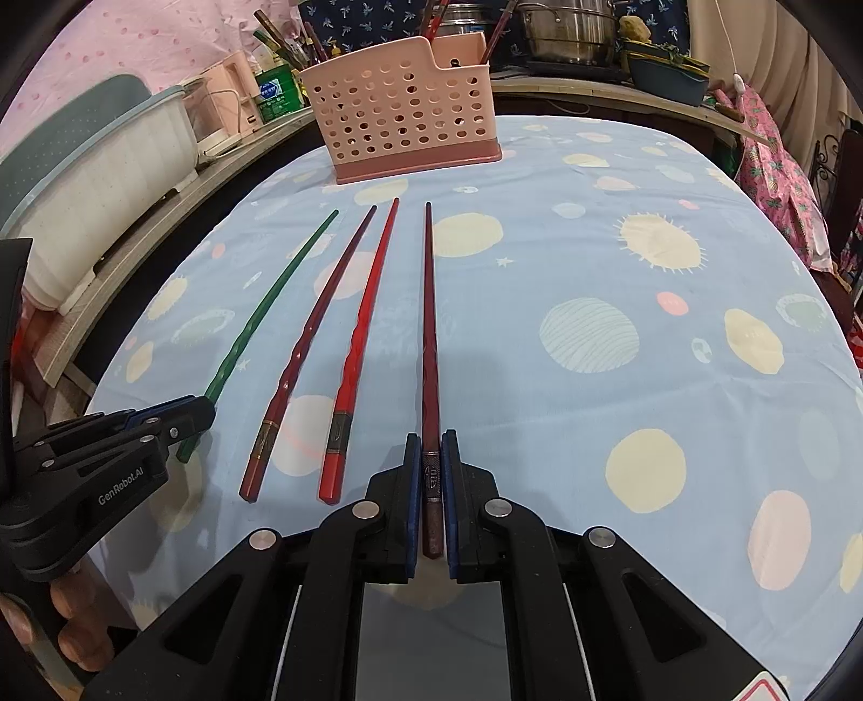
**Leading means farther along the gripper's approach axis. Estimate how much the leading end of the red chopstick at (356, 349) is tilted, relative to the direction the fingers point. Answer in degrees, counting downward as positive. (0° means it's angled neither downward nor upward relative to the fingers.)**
-39

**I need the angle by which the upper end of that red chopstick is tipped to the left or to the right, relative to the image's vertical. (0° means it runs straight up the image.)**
13 deg to the right

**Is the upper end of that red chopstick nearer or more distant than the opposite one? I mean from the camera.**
more distant

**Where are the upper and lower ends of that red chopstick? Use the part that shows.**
(397, 198) and (328, 504)

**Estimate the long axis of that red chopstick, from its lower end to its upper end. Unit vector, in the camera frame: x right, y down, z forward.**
x=0.04, y=-0.78, z=0.62

